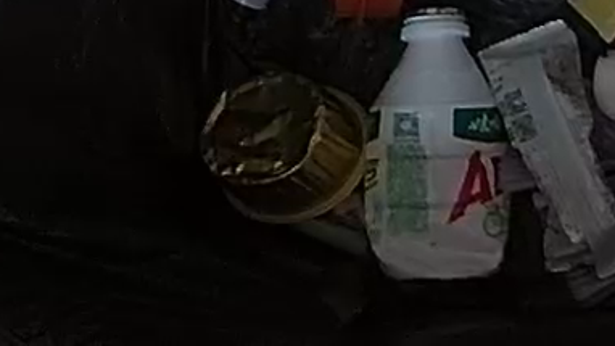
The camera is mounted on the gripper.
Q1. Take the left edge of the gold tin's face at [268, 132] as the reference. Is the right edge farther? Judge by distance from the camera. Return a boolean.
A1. false

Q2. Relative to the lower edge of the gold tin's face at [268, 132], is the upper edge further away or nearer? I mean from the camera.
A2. further away

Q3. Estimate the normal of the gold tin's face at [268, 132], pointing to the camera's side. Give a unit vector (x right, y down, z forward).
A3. [-0.42, -0.37, -0.83]

